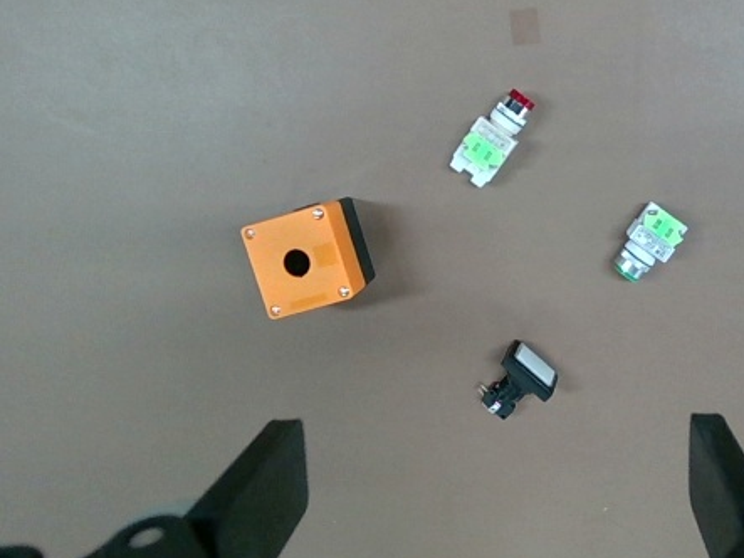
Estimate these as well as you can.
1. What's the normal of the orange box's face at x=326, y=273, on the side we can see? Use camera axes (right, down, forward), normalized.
(-0.26, 0.26, -0.93)
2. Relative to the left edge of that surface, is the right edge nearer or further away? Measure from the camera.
Nearer.
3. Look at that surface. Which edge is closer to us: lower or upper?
Upper.
